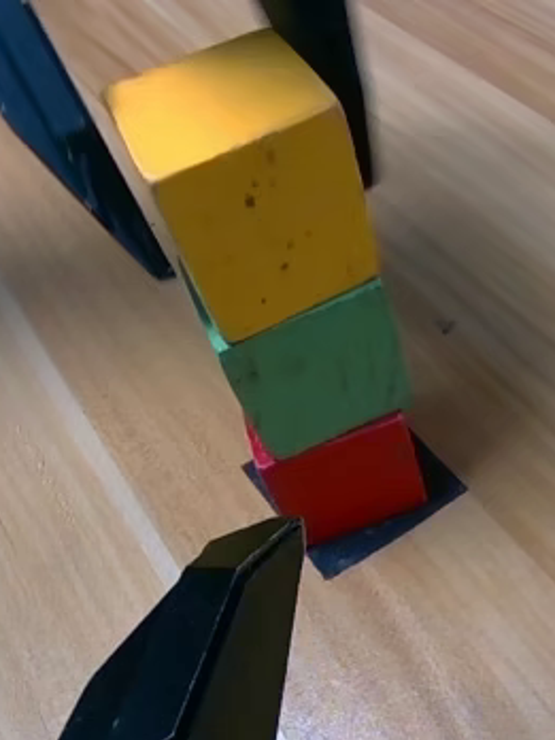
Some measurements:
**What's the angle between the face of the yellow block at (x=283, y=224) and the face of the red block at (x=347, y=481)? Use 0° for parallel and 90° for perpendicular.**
5 degrees

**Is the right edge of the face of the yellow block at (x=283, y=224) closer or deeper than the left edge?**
deeper

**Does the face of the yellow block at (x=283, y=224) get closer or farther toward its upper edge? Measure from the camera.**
closer

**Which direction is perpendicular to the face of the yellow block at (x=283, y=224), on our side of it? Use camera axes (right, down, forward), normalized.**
x=0.26, y=0.55, z=-0.79

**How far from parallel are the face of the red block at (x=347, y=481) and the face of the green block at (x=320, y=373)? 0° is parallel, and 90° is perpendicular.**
3 degrees

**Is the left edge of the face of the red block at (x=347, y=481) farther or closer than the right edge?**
closer

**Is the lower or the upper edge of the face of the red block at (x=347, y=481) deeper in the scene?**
the lower edge

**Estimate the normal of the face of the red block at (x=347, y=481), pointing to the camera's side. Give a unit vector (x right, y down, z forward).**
x=0.21, y=0.62, z=-0.76

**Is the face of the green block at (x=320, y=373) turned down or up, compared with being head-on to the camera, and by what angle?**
37 degrees down

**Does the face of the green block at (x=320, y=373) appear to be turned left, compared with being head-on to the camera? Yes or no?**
no

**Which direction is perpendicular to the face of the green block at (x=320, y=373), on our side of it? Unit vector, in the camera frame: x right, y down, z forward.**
x=0.24, y=0.58, z=-0.78

